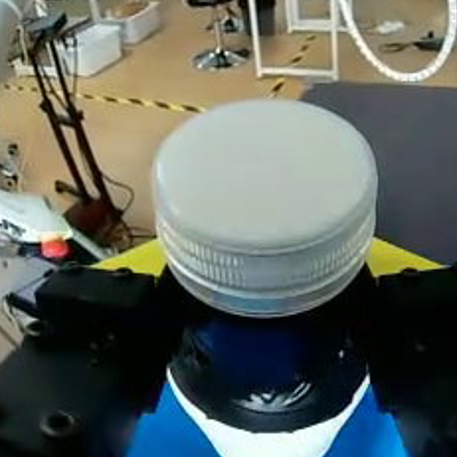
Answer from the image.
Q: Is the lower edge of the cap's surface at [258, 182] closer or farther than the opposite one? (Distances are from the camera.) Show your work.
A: Normal (right, down, forward): x=-0.11, y=-0.47, z=-0.88
Result: Closer
